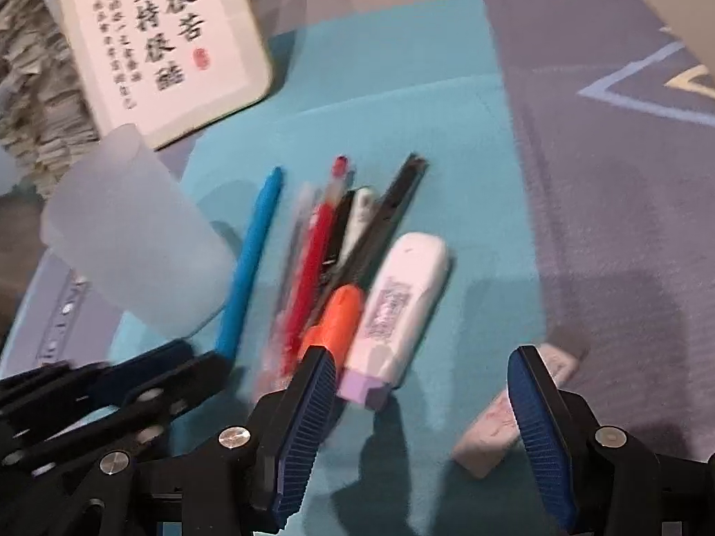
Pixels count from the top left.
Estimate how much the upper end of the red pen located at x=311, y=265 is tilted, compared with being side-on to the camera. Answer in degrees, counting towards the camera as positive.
-34

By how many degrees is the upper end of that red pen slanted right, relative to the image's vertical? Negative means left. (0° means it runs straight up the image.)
16

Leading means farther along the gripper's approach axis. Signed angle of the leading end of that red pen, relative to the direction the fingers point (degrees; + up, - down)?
38

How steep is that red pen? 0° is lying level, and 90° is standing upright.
1°

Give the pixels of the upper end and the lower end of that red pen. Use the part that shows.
x=344, y=156 and x=283, y=375

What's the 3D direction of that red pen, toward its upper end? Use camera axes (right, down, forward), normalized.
x=0.17, y=-0.83, z=0.54

